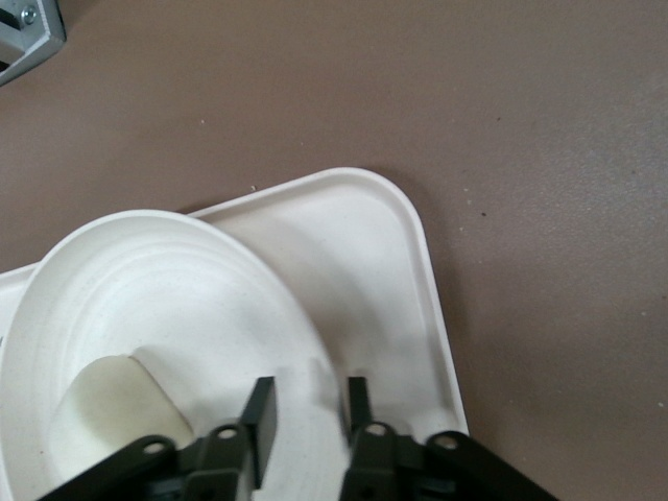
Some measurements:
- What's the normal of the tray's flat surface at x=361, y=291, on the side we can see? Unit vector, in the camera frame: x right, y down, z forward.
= [-0.33, -0.02, -0.94]
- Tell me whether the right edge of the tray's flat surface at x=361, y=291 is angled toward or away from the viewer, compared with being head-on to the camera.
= Toward.
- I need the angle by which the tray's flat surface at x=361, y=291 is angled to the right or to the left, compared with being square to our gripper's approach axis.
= Left by 20 degrees.
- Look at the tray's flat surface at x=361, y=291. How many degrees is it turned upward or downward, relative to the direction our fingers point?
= Up by 8 degrees.
